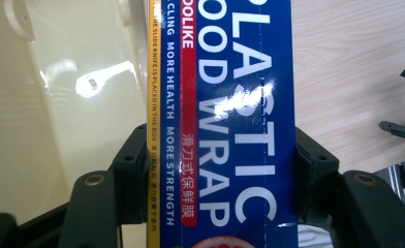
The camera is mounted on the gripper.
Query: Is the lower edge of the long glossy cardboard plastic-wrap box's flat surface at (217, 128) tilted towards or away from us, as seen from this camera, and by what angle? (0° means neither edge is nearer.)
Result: Towards us by 4°
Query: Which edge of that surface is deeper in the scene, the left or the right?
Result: The right edge
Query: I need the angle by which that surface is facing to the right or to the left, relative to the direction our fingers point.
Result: To the right by 5°
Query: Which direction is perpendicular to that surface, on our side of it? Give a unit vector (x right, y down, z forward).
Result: [0.12, -0.09, -0.99]
